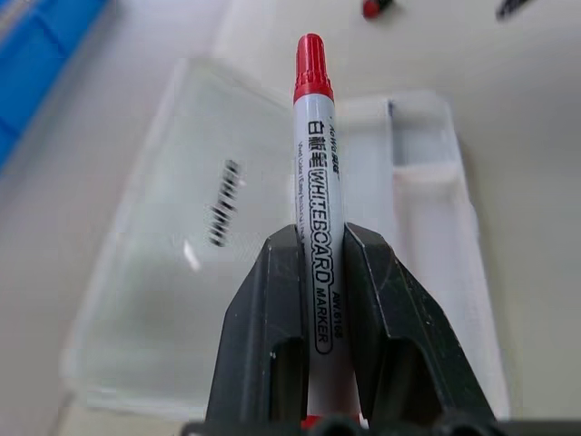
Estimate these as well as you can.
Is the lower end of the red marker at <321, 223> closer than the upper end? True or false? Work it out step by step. Ends: lower <332, 415>; upper <309, 34>
Axis, upper to lower (right, down, forward): (0.01, 0.87, -0.49)
Result: True
